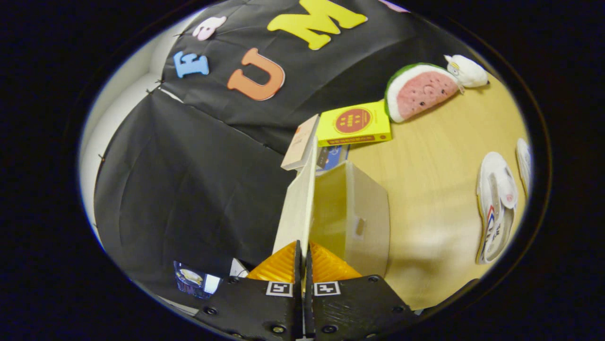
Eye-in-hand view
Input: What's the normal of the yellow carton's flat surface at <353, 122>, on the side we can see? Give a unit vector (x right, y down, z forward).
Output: (-0.57, -0.35, -0.74)
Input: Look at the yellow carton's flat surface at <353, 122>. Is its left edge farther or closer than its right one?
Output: farther
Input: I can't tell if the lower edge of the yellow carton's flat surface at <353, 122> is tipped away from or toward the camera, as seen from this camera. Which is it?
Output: toward
